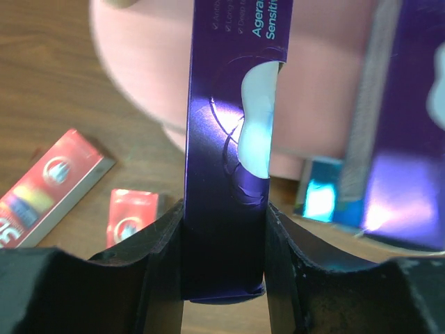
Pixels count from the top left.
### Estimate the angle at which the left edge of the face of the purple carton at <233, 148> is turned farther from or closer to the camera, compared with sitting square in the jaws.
closer by 7°

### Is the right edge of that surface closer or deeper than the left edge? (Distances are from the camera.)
deeper

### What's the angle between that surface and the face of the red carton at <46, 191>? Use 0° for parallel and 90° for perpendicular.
10°

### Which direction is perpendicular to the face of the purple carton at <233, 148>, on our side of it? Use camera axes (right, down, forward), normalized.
x=0.10, y=0.04, z=-0.99

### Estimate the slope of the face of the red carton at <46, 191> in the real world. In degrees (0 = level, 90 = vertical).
1°

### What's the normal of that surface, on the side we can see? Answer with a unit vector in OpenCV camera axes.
x=-0.01, y=-0.10, z=-1.00

